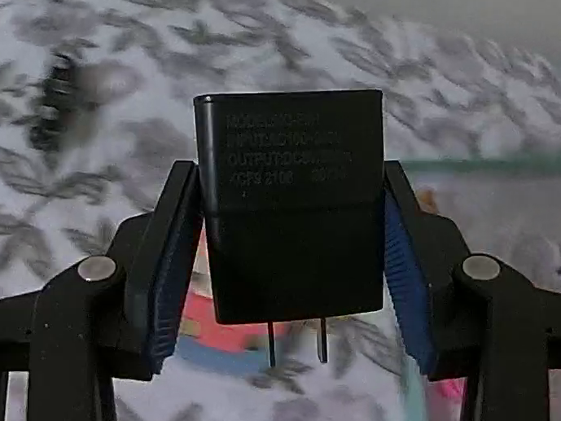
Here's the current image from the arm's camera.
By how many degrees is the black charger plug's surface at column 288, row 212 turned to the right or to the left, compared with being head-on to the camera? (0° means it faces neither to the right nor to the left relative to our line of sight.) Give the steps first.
Normal (right, down, forward): [0.07, 0.23, -0.97]
Result: 5 degrees to the right
